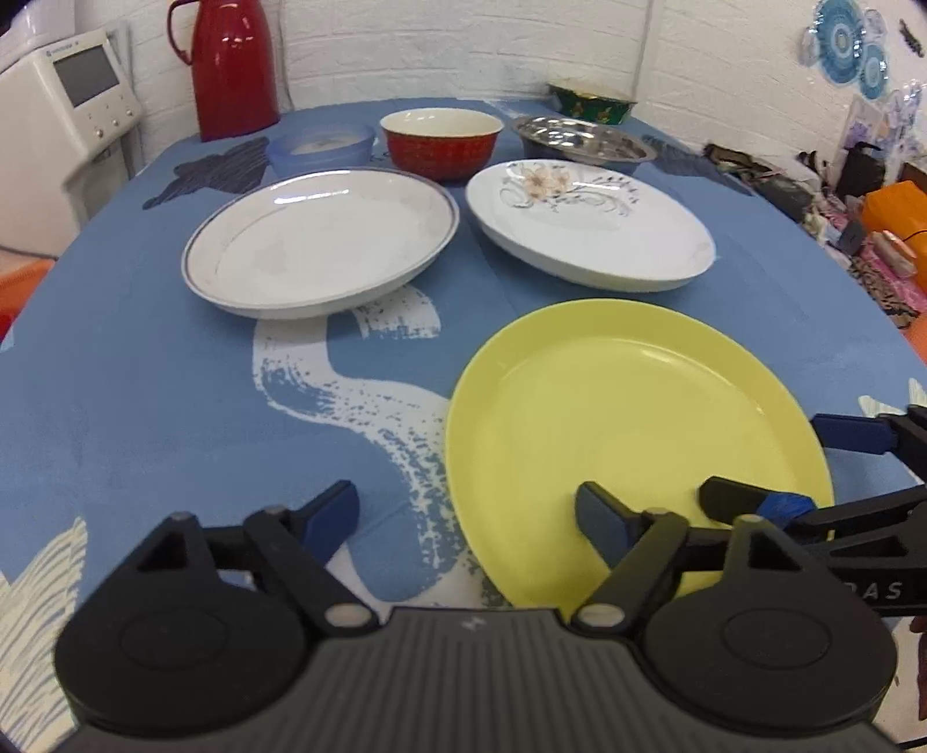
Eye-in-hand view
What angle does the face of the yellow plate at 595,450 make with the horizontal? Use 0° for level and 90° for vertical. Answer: 1 degree
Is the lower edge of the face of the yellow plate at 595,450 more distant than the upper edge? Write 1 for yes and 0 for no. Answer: 0
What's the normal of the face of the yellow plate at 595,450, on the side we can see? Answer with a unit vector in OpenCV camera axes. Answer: (0.06, -0.67, -0.74)
